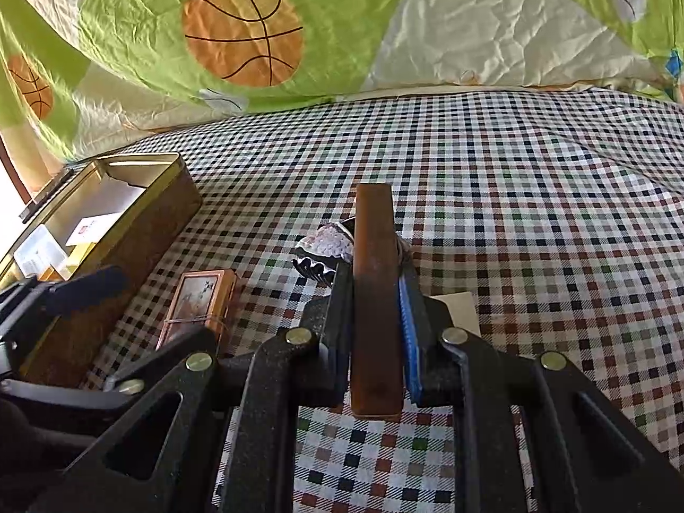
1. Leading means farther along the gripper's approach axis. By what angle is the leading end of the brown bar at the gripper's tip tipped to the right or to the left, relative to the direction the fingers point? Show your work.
Ends: upper 374,183; lower 377,418
Axis, lower to upper (right, down, forward): (0.06, -0.82, 0.58)
Fingers: (0.08, -0.45, 0.89)
Result: 0°.
